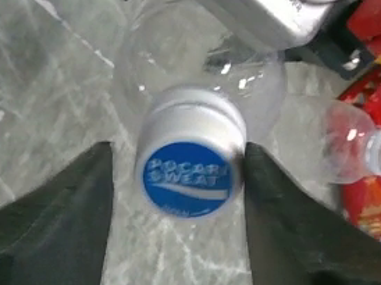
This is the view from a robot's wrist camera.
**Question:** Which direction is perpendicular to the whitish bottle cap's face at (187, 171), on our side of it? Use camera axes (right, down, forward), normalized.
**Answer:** (-0.12, 0.47, -0.87)

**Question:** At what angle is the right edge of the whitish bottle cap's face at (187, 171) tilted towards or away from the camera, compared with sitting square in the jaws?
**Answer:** 6° towards

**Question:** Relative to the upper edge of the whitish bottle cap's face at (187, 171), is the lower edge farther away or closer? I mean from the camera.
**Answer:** farther away

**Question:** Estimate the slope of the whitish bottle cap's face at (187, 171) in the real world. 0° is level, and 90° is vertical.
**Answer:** 49°

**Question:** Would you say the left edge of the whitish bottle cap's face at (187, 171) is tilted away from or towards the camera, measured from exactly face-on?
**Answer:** away

